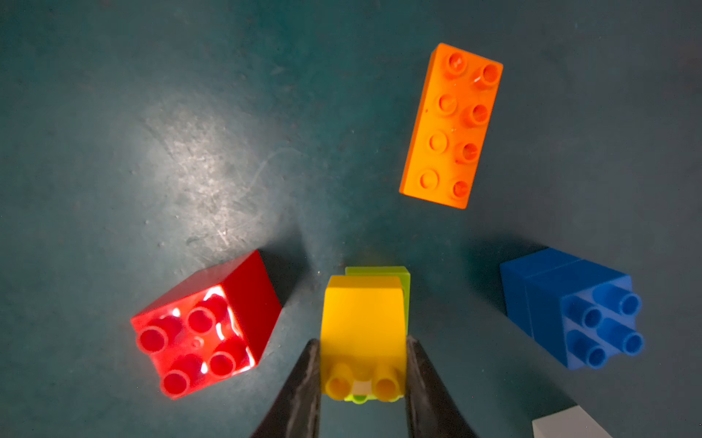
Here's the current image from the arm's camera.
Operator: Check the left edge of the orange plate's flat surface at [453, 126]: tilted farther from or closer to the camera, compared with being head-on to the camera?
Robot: Closer
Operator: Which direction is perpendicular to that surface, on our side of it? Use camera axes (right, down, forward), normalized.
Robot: (0.09, 0.18, -0.98)
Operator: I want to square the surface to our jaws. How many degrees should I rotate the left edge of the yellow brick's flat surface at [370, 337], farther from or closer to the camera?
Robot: Turn it closer to the camera by 1 deg
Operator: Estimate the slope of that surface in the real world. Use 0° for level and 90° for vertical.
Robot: 34 deg
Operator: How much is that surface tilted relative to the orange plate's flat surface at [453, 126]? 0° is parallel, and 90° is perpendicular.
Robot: 36 deg
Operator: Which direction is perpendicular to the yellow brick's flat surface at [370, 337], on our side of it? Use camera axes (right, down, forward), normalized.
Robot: (-0.02, -0.42, -0.91)
